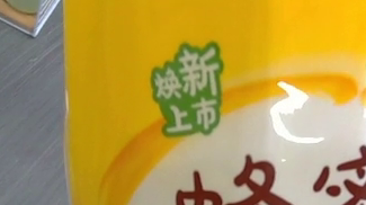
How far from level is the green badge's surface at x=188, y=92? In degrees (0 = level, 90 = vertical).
64°
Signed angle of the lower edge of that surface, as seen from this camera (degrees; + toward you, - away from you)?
-5
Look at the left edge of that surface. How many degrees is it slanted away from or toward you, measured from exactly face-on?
away by 17°
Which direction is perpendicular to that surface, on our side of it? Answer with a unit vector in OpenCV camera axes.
(-0.31, 0.11, -0.95)
